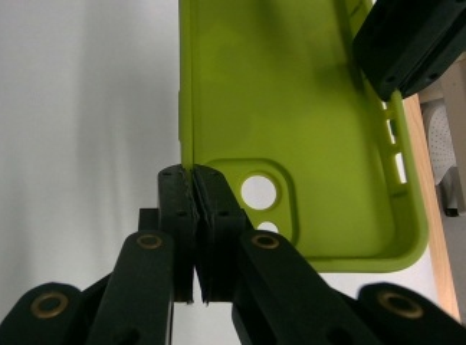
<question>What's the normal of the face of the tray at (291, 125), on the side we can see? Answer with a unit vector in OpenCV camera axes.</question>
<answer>[0.14, -0.25, -0.96]</answer>
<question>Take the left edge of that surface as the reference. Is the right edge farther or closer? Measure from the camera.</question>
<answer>farther</answer>
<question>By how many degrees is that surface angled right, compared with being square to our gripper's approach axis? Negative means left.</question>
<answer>-6</answer>
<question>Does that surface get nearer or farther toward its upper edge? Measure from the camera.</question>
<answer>farther</answer>
